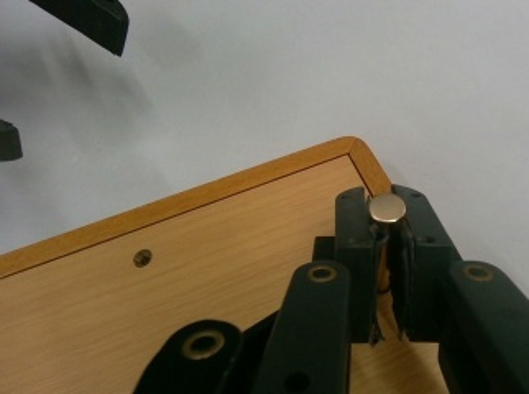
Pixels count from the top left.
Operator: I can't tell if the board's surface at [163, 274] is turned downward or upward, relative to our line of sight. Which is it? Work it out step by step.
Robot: Normal (right, down, forward): [-0.21, -0.51, -0.83]
Result: Up.
